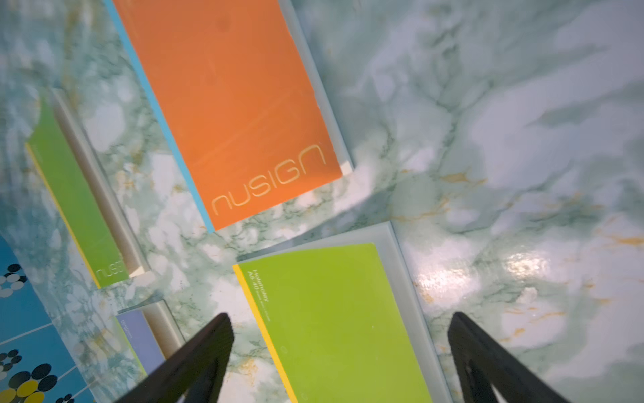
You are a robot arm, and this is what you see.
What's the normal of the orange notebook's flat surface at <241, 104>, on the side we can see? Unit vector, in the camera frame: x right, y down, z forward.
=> x=-0.41, y=0.28, z=-0.87
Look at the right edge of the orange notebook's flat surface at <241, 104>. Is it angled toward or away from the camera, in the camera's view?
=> toward
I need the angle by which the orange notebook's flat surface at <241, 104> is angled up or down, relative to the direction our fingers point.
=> 10 degrees up
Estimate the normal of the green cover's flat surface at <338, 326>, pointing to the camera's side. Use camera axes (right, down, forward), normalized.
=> x=-0.40, y=0.26, z=-0.88
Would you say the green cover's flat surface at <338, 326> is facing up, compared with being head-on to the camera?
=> no
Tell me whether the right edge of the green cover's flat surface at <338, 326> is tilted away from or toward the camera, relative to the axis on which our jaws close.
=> toward
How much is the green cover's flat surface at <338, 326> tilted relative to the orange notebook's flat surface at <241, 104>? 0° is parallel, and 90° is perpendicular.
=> 1 degree
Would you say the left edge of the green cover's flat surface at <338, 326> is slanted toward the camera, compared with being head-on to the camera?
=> no
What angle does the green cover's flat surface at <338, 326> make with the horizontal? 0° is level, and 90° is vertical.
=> 0 degrees
